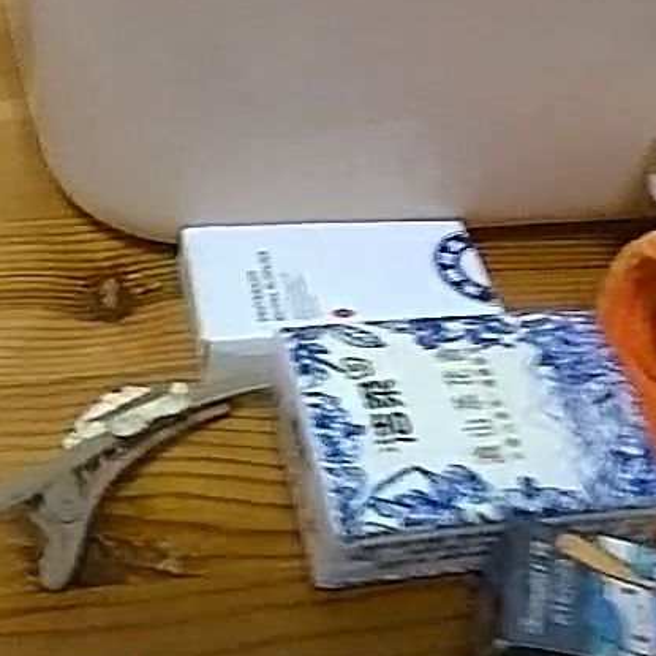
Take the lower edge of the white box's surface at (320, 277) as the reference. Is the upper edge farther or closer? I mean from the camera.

Farther

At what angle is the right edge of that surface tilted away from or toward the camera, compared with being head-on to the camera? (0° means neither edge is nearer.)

11 degrees away

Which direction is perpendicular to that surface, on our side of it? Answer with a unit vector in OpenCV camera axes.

x=0.15, y=-0.67, z=-0.73

